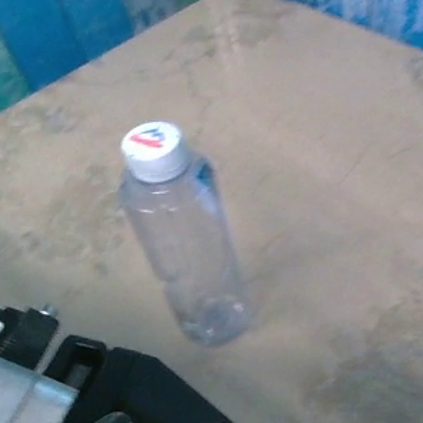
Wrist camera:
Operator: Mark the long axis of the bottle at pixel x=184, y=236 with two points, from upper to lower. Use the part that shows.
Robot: x=144, y=124 and x=222, y=343
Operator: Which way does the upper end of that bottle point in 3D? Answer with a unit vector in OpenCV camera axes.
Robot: [-0.21, -0.73, -0.65]
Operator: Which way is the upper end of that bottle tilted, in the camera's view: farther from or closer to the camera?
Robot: closer
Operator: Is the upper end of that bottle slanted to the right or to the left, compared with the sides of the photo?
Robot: left
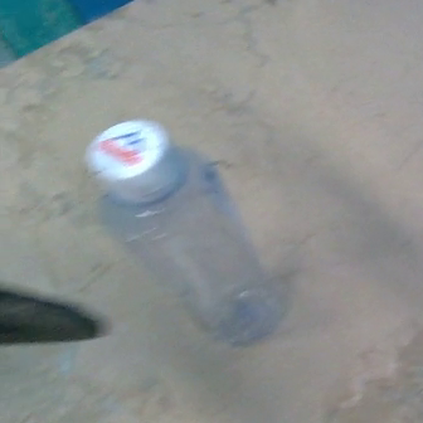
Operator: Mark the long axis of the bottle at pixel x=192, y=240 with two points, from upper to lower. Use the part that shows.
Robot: x=112, y=127 and x=262, y=339
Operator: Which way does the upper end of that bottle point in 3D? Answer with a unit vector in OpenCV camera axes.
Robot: [-0.34, -0.62, -0.71]
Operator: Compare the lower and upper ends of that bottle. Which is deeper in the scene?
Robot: lower
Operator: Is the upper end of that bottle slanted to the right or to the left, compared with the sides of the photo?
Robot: left
